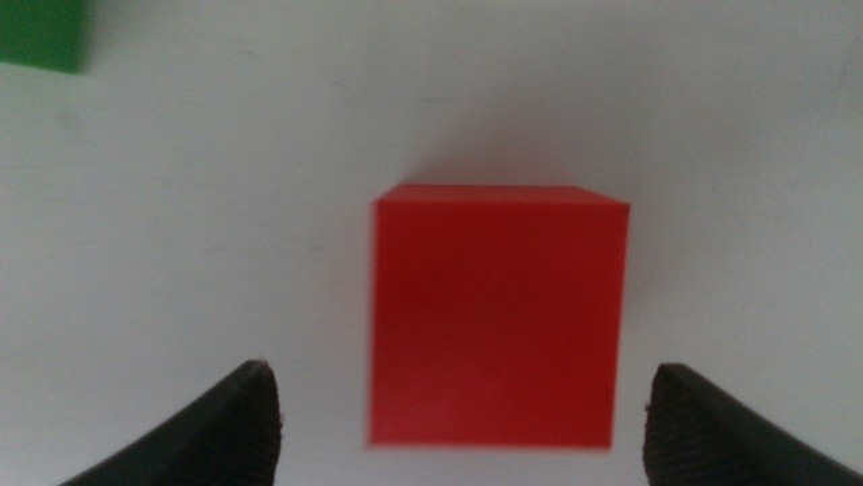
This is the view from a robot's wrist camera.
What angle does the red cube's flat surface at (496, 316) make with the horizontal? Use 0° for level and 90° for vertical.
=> 2 deg
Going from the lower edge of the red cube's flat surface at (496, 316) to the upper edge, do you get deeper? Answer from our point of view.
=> No
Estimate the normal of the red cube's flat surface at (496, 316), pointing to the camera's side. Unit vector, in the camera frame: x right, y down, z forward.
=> x=-0.02, y=0.08, z=-1.00
